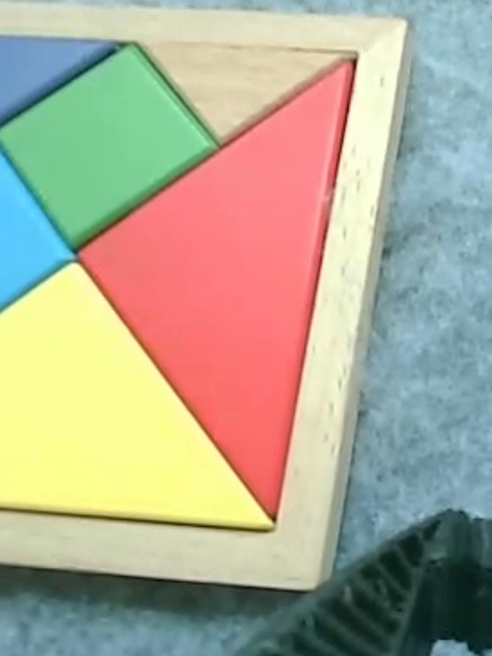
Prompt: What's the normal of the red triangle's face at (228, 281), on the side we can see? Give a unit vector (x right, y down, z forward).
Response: (-0.32, -0.34, -0.88)

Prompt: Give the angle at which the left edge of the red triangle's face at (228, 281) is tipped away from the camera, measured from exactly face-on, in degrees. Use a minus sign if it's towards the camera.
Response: 21

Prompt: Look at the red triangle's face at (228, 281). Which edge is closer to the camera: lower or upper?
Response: The lower edge

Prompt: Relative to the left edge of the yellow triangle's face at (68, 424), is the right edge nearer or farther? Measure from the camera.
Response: Nearer

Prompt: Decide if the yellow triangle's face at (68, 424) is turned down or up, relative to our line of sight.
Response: Up

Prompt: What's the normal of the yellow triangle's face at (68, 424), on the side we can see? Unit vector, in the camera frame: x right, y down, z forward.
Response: (-0.33, -0.33, -0.88)

